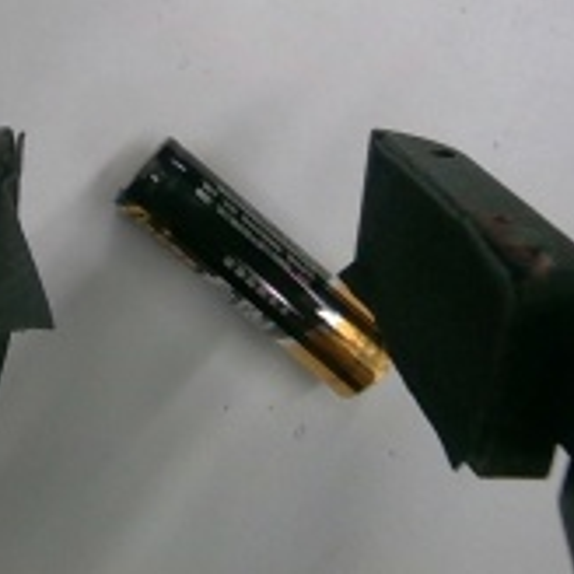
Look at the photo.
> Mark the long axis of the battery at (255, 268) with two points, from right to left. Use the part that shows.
(379, 377) and (142, 167)
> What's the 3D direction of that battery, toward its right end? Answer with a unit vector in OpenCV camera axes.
(0.72, 0.64, 0.28)
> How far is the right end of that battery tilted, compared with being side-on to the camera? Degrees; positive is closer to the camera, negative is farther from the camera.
-14
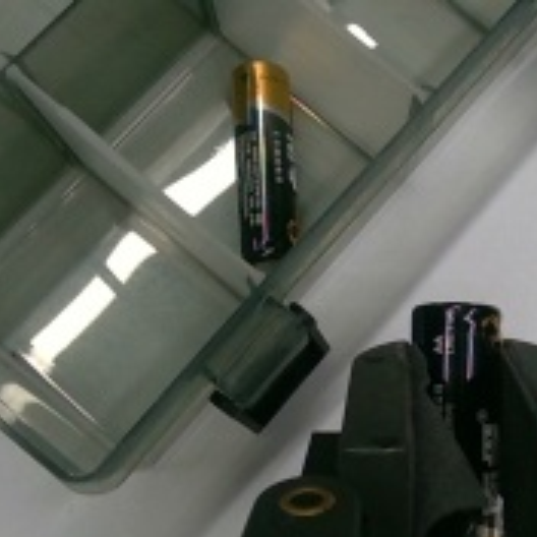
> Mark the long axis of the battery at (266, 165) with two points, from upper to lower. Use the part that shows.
(259, 62) and (272, 260)
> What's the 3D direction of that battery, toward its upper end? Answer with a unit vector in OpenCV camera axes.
(-0.05, -0.97, 0.23)
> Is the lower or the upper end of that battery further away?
Upper.
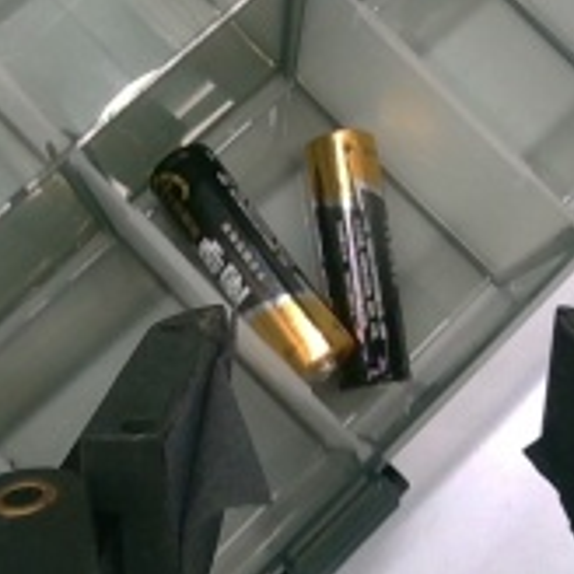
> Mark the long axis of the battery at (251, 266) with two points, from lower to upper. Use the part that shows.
(332, 372) and (166, 157)
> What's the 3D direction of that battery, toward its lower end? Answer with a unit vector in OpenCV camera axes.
(0.59, 0.76, -0.27)
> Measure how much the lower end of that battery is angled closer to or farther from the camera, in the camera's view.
19 degrees closer.
